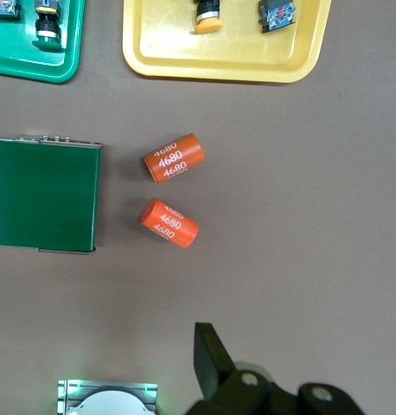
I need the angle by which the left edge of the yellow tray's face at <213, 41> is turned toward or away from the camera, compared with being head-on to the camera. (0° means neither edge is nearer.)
16° toward
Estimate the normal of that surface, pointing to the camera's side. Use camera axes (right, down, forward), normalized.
[0.24, 0.30, -0.92]
